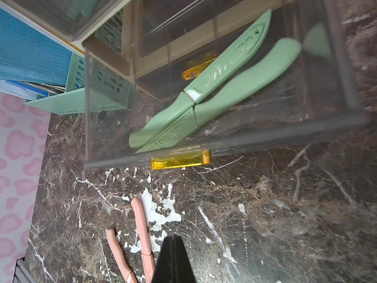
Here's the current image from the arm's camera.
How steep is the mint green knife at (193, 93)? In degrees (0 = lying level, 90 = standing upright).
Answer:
1°
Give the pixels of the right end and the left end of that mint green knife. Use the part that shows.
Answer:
(276, 19) and (131, 148)
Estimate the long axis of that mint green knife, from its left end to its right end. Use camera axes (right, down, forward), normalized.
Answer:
[0.78, -0.56, -0.28]
